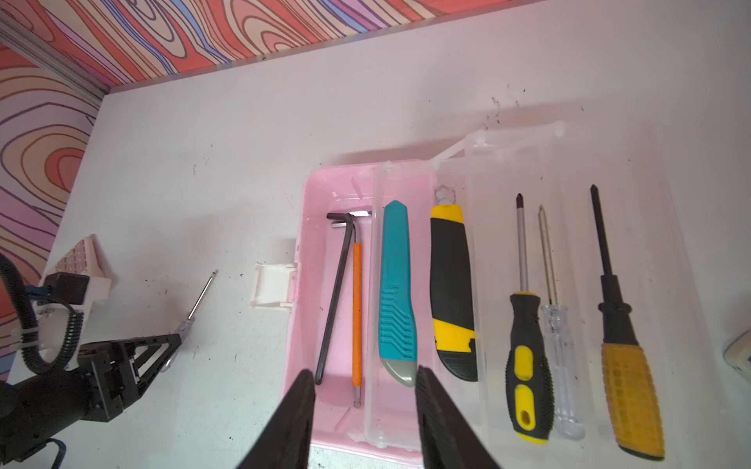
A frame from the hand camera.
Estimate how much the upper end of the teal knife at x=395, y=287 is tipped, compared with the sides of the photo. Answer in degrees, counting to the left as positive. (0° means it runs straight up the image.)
1
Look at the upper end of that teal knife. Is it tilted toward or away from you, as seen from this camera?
Away.
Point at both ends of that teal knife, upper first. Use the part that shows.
x=394, y=200 and x=397, y=386
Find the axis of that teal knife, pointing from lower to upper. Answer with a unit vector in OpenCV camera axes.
[0.01, -0.94, 0.33]
